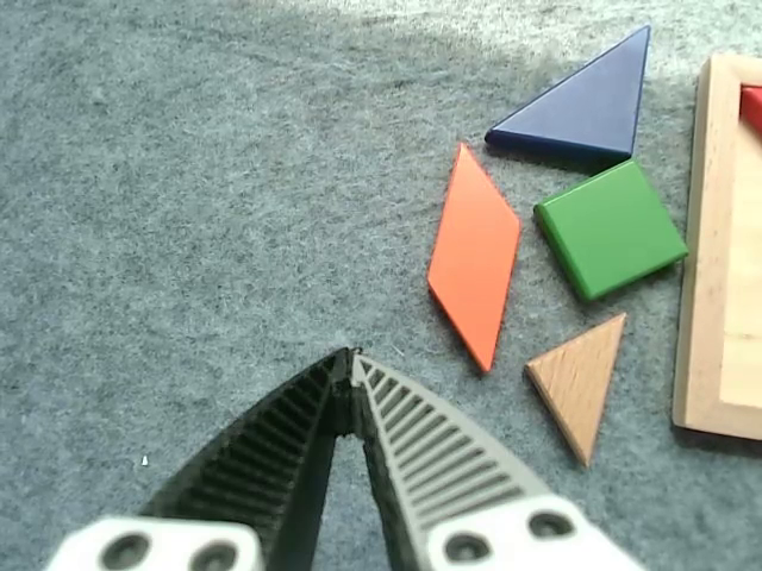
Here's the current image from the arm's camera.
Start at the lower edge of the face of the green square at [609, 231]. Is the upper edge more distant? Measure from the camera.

Yes.

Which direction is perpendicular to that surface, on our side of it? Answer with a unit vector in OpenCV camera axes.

(-0.07, -0.15, -0.99)

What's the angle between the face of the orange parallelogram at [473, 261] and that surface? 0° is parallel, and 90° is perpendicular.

1 degree.

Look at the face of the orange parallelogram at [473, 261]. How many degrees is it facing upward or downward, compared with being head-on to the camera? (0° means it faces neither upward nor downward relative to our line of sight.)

Up by 11 degrees.

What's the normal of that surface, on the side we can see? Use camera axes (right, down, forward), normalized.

(-0.09, -0.15, -0.99)

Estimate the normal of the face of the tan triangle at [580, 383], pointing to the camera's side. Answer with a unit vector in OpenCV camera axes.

(-0.06, -0.15, -0.99)

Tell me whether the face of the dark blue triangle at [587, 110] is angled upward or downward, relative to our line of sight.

Up.

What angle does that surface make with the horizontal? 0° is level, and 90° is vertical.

0 degrees.

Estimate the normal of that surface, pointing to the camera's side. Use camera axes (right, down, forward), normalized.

(-0.07, -0.15, -0.99)

